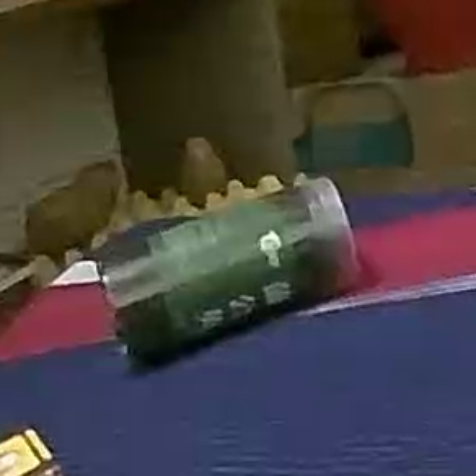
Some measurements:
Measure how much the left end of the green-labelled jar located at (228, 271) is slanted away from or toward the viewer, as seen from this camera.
7 deg toward the viewer
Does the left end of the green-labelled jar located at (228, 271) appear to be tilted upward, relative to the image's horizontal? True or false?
False
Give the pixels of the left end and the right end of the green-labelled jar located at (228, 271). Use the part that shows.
(108, 315) and (351, 230)
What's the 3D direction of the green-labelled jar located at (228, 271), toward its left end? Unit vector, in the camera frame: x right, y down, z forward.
(-0.95, 0.27, -0.13)
